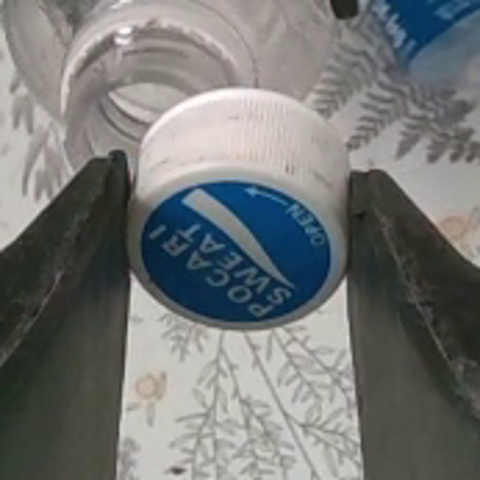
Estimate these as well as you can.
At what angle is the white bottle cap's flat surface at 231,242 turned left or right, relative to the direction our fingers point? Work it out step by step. Normal (right, down, forward): [-0.08, 0.63, -0.78]
Fingers: [0.01, -0.86, 0.51]
Result: 4° left
